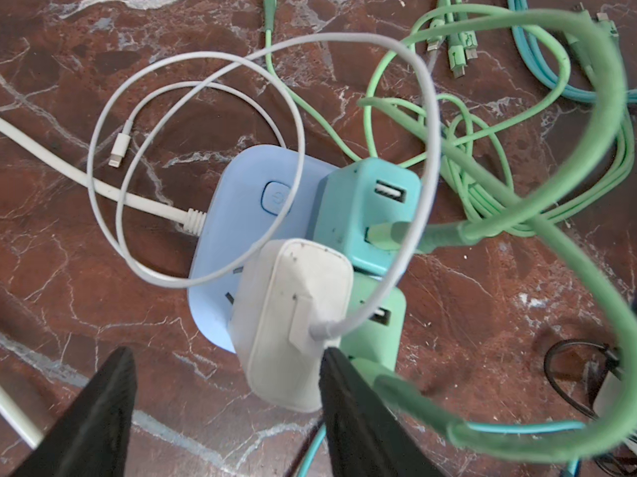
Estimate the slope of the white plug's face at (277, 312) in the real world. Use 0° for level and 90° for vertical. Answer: 2°
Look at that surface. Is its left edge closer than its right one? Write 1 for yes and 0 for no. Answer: 1
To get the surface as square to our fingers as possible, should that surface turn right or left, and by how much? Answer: Turn it left by 5°
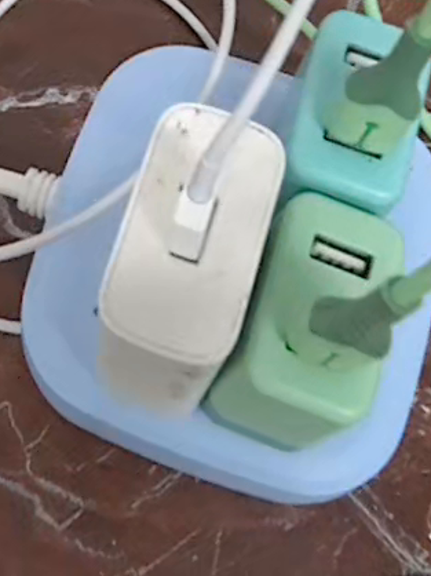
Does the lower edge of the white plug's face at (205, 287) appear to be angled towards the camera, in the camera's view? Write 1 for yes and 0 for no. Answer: 1
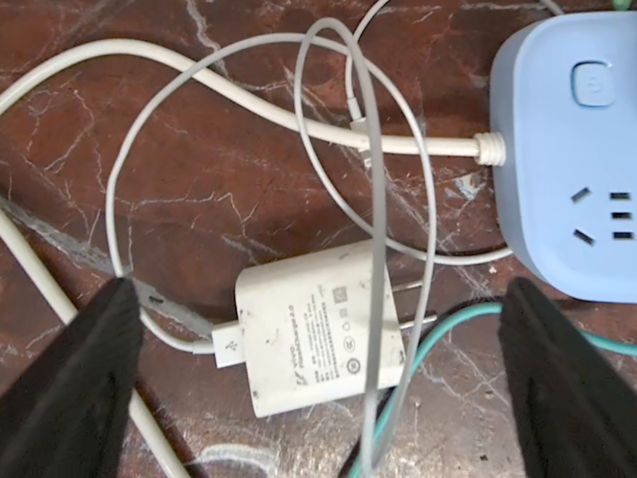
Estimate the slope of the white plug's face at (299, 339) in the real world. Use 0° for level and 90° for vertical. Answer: 1°
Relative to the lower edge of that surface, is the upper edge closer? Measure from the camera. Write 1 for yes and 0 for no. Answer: 1
